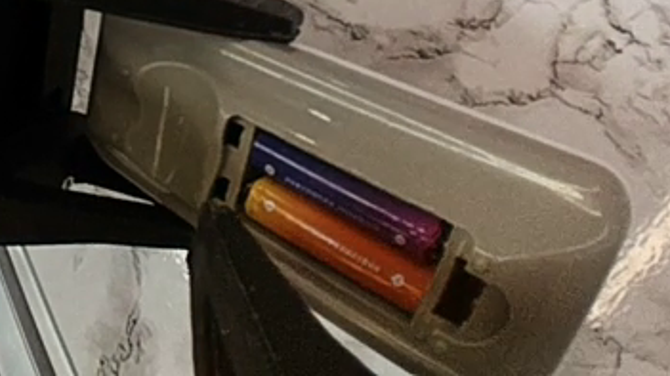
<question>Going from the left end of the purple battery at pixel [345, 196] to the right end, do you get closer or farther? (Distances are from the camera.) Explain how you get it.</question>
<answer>Ends: right [441, 246]; left [251, 144]
Axis, left to right (right, down, forward): [0.80, 0.45, -0.40]
Result: Closer.</answer>
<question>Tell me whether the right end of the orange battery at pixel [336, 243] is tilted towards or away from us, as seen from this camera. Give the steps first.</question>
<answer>Ends: right [424, 296]; left [250, 189]
Axis, left to right (right, down, forward): [0.79, 0.46, -0.40]
Result: Towards.</answer>
